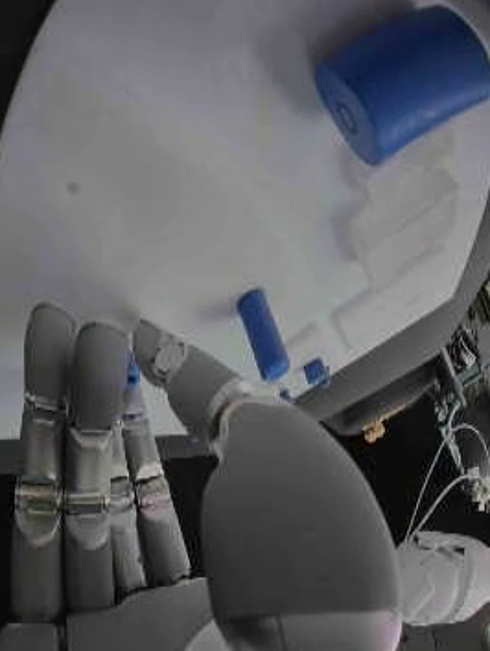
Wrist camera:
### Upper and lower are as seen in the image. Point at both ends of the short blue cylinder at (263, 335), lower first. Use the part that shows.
(278, 378) and (247, 292)

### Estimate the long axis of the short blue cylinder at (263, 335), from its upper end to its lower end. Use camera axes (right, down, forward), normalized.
(0.32, 0.77, -0.55)

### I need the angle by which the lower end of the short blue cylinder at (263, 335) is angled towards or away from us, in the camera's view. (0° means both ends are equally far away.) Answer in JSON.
{"direction": "towards", "degrees": 31}

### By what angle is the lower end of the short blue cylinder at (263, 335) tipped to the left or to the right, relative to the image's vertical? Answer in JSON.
{"direction": "right", "degrees": 20}

